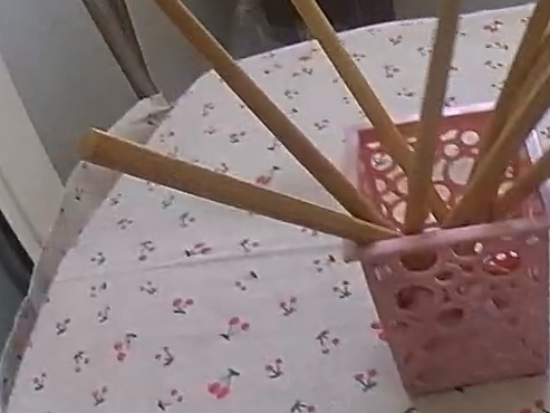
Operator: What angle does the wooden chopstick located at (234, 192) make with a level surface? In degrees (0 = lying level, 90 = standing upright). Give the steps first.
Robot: Ends: right (392, 240); left (79, 144)
Axis, left to right (right, down, forward): [0.68, 0.20, 0.71]
Up: [-0.29, -0.74, -0.60]
Result: 51°
